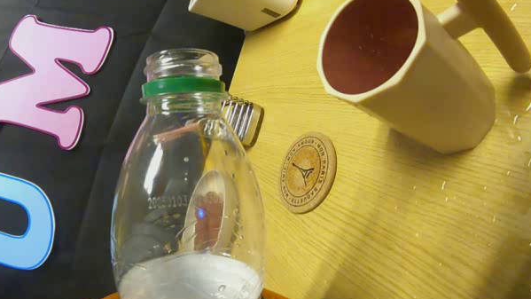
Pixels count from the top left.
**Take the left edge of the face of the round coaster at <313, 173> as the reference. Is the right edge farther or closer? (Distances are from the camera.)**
closer

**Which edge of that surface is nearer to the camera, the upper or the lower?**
lower

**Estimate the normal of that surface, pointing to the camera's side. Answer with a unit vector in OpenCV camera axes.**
x=-0.82, y=-0.35, z=-0.44

